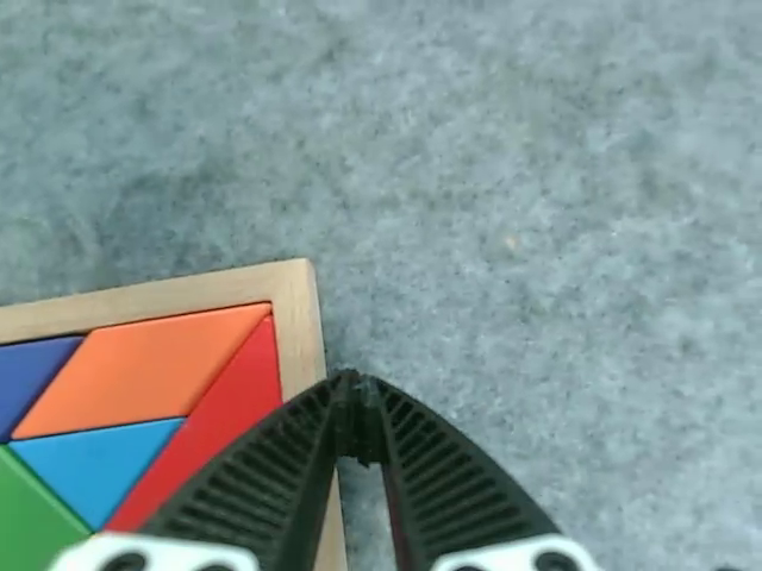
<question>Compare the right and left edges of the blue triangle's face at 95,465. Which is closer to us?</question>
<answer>The right edge</answer>
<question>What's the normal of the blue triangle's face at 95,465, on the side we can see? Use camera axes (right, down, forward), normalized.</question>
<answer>x=-0.16, y=-0.15, z=-0.98</answer>
